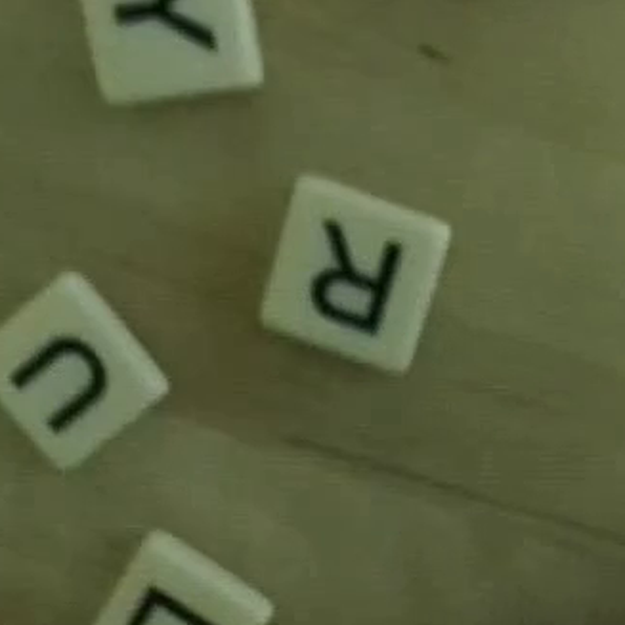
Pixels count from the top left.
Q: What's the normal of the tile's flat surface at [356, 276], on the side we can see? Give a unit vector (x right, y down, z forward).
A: [-0.25, 0.16, -0.95]
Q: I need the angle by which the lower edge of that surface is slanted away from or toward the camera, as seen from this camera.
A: away by 8 degrees
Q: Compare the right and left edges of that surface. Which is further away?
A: left
